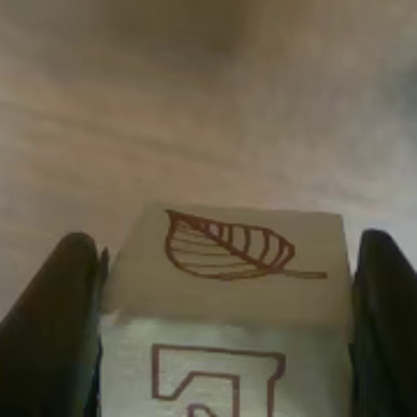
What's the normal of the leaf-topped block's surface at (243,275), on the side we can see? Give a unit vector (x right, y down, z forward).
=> x=0.04, y=-0.82, z=-0.57
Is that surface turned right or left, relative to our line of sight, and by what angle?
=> Right by 5 degrees.
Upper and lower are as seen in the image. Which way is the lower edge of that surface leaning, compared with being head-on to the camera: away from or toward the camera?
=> Toward.
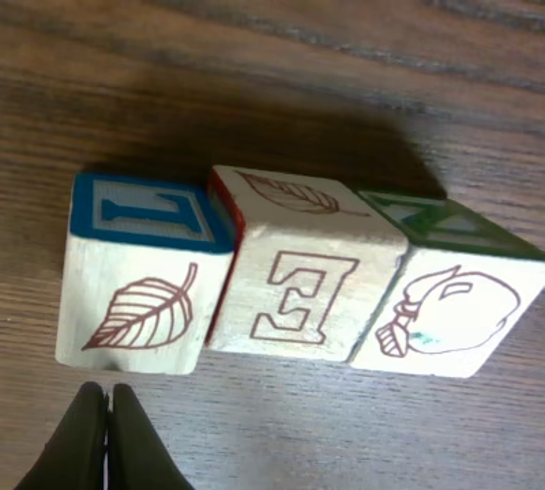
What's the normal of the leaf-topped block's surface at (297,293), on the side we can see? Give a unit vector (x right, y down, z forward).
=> x=0.33, y=0.48, z=-0.81
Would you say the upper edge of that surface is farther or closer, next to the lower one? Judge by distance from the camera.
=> Closer.
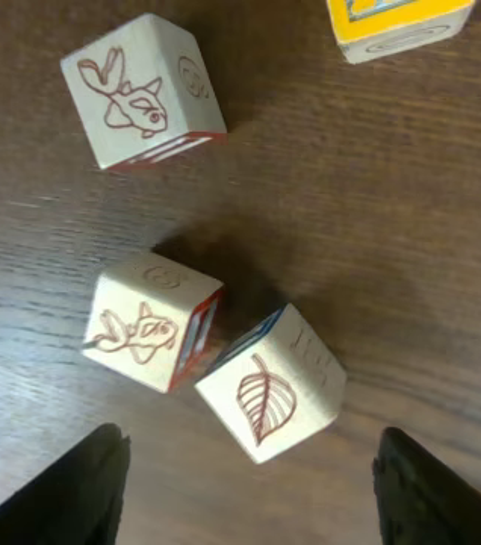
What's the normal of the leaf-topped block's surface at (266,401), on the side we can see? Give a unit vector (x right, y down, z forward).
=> x=-0.28, y=0.24, z=-0.93
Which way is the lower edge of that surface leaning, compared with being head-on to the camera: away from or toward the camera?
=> Away.
